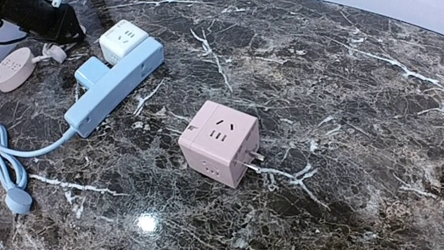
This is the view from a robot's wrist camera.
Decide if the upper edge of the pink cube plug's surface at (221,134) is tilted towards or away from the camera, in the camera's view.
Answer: away from the camera
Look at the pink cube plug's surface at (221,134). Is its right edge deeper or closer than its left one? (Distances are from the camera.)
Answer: closer
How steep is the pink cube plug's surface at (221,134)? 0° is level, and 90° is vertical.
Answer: 1°
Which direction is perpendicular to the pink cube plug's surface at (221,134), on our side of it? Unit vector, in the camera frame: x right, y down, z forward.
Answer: (-0.14, -0.57, -0.81)
